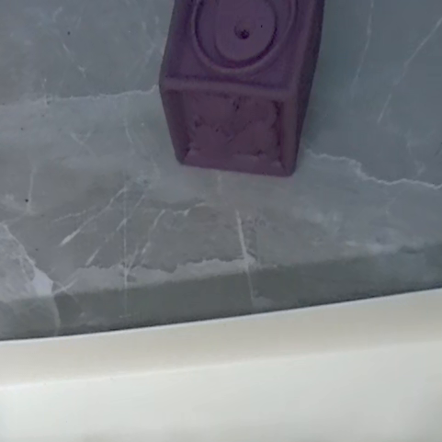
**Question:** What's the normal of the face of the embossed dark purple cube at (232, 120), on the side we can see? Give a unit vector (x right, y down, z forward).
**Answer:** [-0.21, 0.89, -0.41]

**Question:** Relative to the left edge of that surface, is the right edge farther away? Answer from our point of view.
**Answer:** no

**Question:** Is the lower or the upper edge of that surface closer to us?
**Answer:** the upper edge

